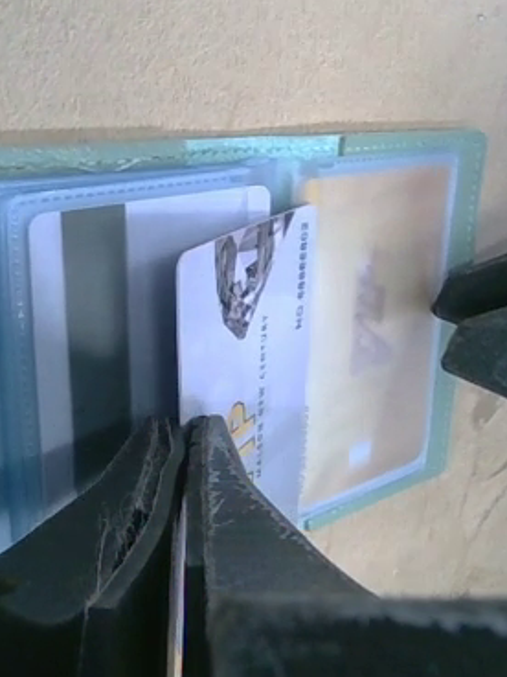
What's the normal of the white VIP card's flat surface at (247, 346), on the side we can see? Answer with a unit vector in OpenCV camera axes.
(0.73, 0.23, -0.64)
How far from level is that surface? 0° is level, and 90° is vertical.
7°
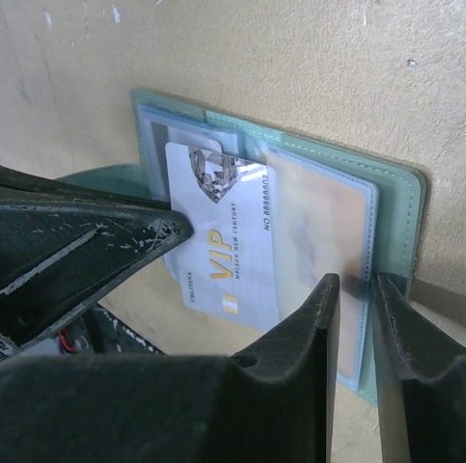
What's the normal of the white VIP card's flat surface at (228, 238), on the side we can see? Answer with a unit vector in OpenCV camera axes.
(-0.64, 0.42, -0.64)
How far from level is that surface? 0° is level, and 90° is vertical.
10°
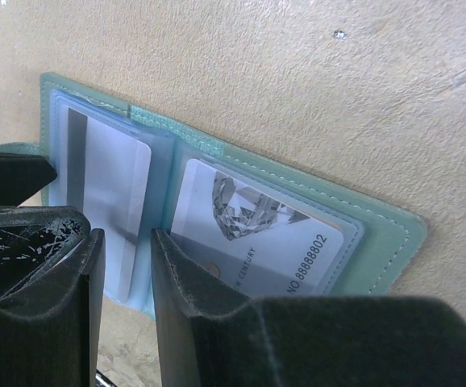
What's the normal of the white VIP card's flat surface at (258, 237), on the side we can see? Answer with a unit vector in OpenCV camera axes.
(-0.39, 0.29, -0.88)
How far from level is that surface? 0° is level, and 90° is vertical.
4°
